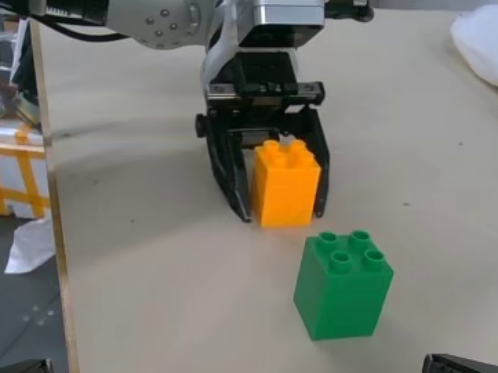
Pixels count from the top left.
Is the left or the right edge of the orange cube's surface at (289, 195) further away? the right edge
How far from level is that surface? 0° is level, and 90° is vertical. 87°
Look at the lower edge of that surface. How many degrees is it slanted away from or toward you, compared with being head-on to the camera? away from me by 28°
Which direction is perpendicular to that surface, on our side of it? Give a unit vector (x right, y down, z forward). (0.21, 0.43, -0.88)
